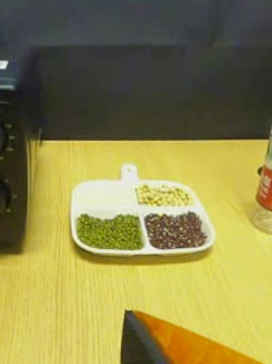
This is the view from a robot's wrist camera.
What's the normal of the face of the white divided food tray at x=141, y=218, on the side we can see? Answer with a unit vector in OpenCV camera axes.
[0.04, -0.86, -0.51]
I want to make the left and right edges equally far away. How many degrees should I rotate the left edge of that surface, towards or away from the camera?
turn it 6° away from the camera
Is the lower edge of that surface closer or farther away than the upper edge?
closer
